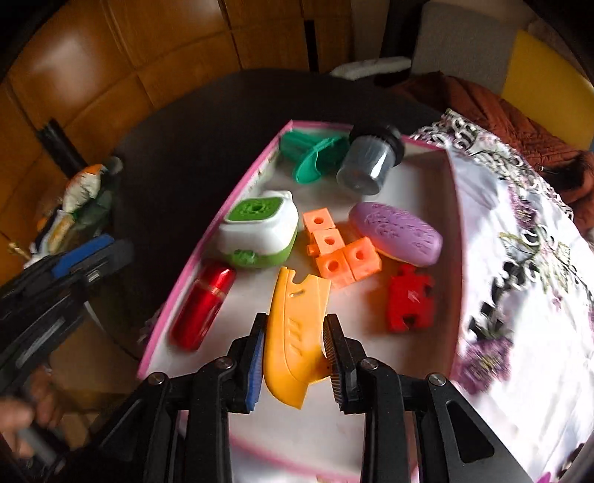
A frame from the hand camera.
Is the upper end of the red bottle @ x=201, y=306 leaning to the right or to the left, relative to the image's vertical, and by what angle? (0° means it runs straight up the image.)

to the right by 27°

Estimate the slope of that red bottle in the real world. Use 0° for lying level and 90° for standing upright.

0°

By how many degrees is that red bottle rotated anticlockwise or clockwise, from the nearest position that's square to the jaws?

clockwise by 28°

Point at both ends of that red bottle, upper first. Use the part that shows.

x=224, y=263 and x=181, y=349

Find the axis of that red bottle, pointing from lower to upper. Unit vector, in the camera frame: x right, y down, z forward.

x=0.37, y=-0.81, z=0.46

